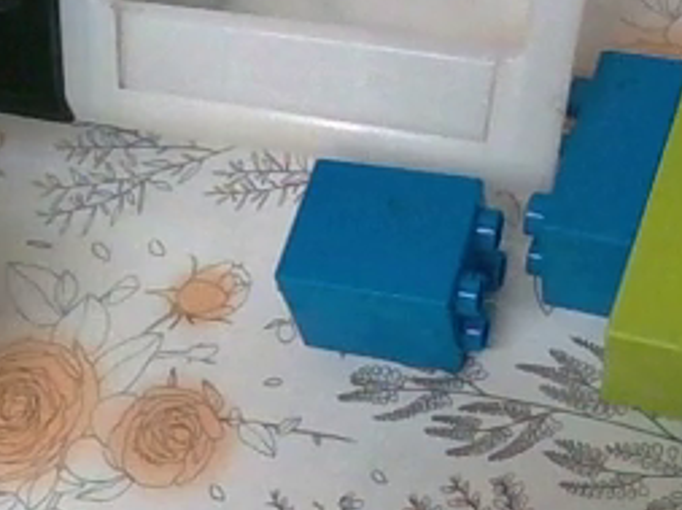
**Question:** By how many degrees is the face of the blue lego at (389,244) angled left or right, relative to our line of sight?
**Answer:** Left by 10 degrees.

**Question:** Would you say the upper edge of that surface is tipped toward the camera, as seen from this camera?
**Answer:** No.

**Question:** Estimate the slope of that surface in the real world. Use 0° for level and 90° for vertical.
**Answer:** 1 degree.

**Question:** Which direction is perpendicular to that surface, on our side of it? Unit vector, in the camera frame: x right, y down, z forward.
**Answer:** [-0.19, -0.53, -0.83]

